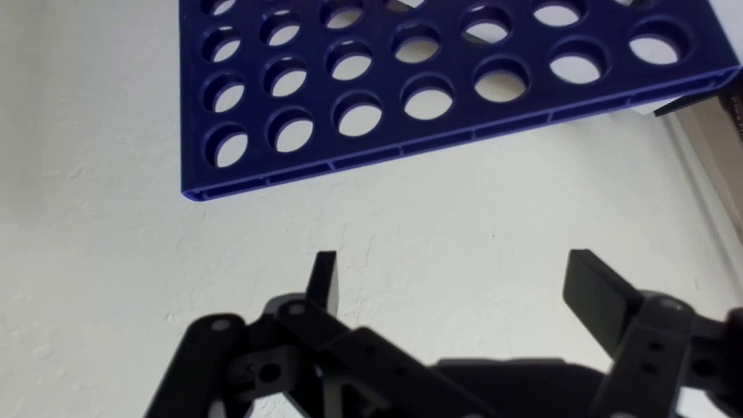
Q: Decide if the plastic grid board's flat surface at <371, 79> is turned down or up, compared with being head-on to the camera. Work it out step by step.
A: Normal (right, down, forward): x=-0.20, y=-0.29, z=-0.94
Result: Up.
